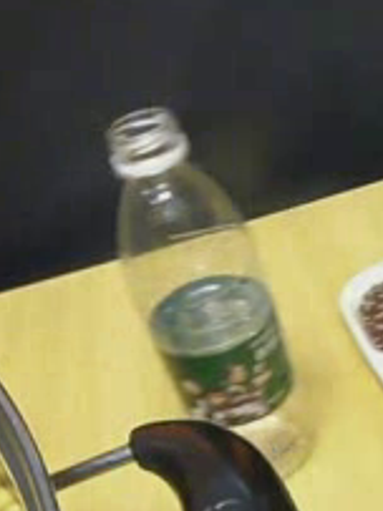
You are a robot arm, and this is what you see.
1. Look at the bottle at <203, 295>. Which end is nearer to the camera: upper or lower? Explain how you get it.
Ends: upper <125, 115>; lower <280, 475>
Axis, lower to upper (right, down, forward): (-0.33, -0.86, -0.38)
Result: the upper end
